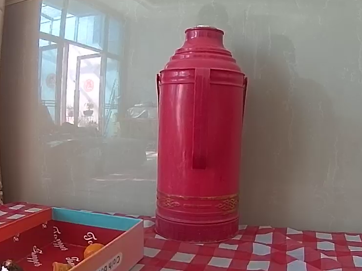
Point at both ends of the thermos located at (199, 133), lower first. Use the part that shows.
(196, 242) and (203, 26)
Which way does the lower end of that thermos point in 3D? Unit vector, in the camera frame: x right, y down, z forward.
[-0.02, 1.00, 0.06]
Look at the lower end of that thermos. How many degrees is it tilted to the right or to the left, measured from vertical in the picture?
left by 2 degrees
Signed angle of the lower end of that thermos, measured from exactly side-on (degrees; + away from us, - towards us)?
3
